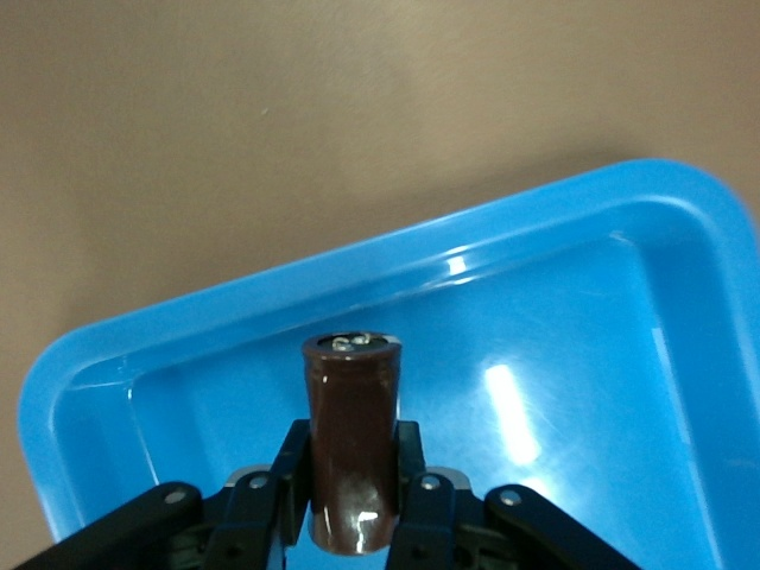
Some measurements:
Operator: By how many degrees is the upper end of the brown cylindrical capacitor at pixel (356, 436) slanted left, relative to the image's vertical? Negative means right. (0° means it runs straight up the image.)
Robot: 1
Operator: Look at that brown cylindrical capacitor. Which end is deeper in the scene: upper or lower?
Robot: the lower end
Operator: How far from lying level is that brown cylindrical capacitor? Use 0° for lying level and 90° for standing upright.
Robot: 2 deg
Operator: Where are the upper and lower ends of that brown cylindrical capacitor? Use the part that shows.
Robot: (354, 332) and (358, 554)
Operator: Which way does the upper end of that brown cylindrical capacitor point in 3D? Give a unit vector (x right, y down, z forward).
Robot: x=-0.01, y=-1.00, z=-0.08
